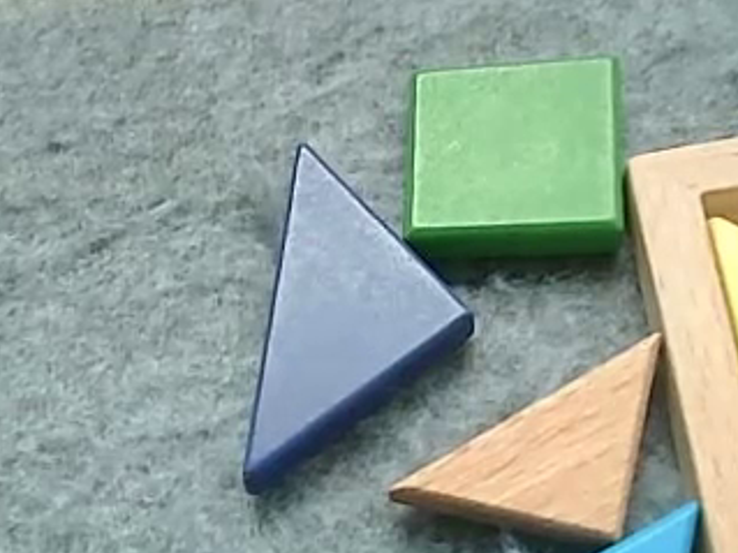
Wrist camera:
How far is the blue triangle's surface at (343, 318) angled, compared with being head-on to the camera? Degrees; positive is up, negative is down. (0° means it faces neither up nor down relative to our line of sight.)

27

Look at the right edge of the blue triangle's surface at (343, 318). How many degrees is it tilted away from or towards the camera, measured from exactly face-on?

towards by 7°

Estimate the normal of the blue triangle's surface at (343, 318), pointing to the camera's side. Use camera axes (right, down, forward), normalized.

x=-0.09, y=-0.49, z=-0.87

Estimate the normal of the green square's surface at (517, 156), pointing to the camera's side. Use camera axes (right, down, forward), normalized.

x=-0.11, y=-0.49, z=-0.86

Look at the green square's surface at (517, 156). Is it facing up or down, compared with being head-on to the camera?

up

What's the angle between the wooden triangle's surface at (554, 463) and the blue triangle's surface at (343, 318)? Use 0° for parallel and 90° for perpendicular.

0°

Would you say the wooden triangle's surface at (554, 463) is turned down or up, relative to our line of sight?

up

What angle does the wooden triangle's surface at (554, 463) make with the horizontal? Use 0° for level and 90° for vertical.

0°

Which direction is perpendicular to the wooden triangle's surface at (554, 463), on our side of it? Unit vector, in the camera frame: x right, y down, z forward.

x=-0.10, y=-0.50, z=-0.86

